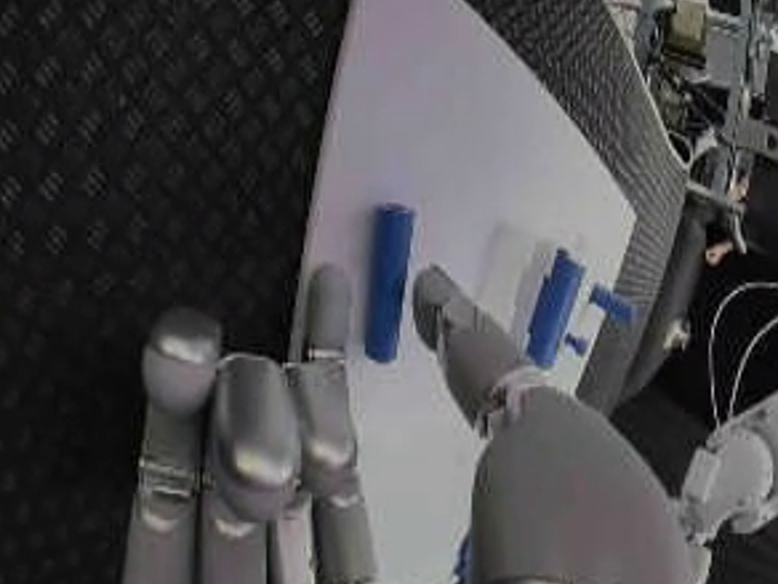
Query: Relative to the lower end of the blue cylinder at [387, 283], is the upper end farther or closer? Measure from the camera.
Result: Closer
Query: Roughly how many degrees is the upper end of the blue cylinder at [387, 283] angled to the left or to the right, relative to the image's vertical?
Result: 6° right
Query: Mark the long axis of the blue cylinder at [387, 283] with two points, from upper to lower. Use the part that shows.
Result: [394, 205] and [379, 361]
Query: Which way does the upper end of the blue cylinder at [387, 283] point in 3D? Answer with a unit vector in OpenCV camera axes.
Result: (0.12, -0.94, -0.32)
